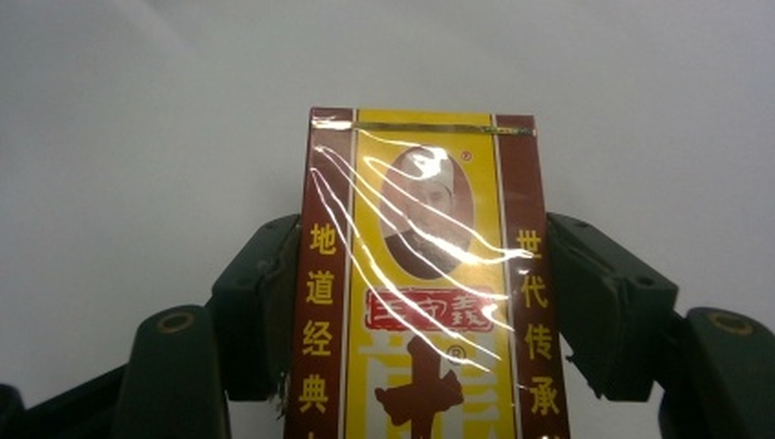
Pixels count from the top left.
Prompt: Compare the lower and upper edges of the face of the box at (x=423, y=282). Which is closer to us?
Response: the lower edge

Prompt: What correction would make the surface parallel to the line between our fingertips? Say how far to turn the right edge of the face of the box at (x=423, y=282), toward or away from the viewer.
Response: turn it 1° toward the viewer

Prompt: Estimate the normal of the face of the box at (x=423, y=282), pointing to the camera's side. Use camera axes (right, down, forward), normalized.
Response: (0.02, -0.33, -0.94)

